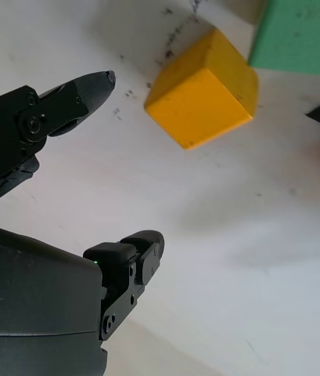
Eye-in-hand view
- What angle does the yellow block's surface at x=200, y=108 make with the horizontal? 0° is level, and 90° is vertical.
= 2 degrees.
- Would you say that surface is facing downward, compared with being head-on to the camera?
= Yep.
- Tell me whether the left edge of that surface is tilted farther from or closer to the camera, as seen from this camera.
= Farther from the camera.
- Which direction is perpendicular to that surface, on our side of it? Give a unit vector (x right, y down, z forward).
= [-0.26, 0.73, -0.63]
